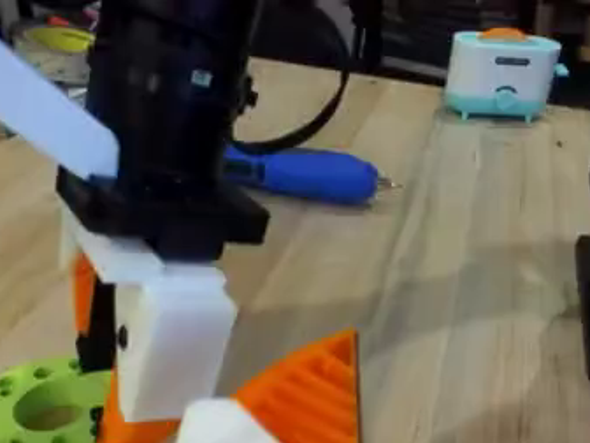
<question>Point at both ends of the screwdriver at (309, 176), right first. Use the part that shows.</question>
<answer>(392, 183) and (224, 168)</answer>
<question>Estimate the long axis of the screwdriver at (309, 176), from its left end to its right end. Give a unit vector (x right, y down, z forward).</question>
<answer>[0.98, 0.08, -0.17]</answer>
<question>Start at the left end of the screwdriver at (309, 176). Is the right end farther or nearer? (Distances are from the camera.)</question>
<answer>nearer</answer>
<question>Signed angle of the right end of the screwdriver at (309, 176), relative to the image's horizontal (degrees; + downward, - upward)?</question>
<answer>5</answer>
